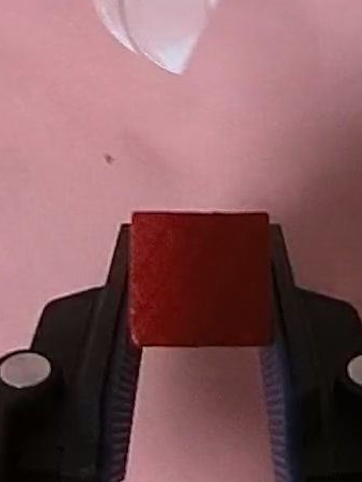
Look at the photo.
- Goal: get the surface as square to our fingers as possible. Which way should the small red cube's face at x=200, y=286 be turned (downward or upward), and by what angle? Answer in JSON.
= {"turn": "down", "degrees": 34}
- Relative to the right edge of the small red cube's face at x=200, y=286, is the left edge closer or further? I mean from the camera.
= closer
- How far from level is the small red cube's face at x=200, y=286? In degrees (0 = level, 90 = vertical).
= 17 degrees
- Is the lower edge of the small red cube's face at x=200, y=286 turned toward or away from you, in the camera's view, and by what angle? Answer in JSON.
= {"direction": "toward", "degrees": 2}
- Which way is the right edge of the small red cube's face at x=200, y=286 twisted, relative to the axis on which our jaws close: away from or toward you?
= away
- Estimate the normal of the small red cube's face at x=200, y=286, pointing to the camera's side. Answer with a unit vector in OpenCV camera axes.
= x=0.14, y=-0.10, z=-0.99
